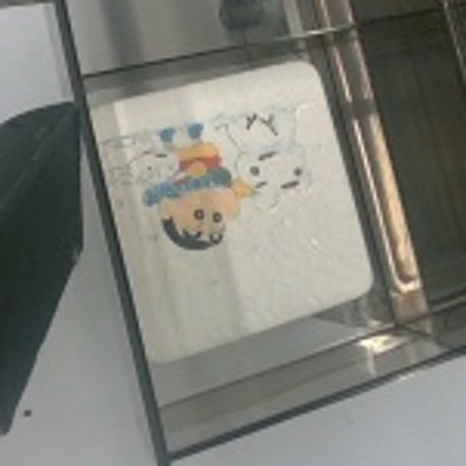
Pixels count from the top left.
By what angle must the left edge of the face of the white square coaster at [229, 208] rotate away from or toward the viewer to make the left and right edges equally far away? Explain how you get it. Normal (right, down, forward): [0.28, 0.04, -0.96]
Result: Turn it away from the viewer by 16°
